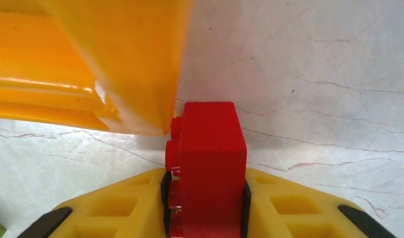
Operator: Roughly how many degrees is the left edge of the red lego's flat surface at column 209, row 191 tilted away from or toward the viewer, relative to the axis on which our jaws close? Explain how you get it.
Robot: Normal (right, down, forward): (0.03, 0.46, -0.89)
Line between the fingertips: (1.00, -0.01, 0.00)
Result: 2 deg toward
